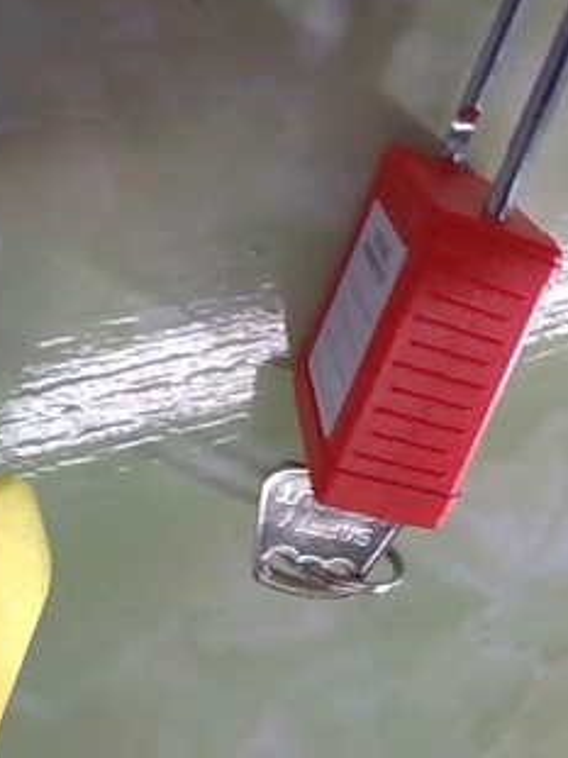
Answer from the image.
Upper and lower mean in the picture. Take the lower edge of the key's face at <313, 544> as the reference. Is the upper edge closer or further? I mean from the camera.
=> closer
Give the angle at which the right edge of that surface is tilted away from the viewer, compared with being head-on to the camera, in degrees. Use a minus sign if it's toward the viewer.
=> 7
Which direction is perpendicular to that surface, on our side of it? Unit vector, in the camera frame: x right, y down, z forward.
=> (0.06, 0.46, -0.89)
